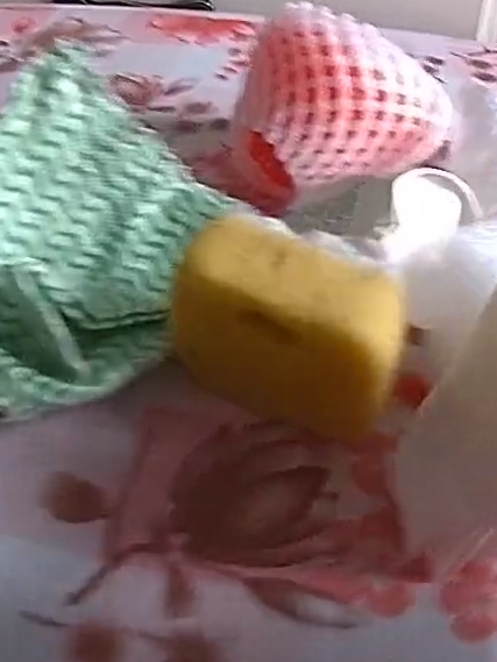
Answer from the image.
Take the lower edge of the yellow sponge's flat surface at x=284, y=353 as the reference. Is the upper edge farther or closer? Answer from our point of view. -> closer
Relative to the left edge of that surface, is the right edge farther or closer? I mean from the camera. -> closer
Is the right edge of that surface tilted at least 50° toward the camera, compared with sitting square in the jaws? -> no
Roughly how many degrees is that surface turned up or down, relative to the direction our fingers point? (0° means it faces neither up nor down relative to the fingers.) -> down by 22°
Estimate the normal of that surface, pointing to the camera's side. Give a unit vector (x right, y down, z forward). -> (-0.48, 0.64, -0.60)
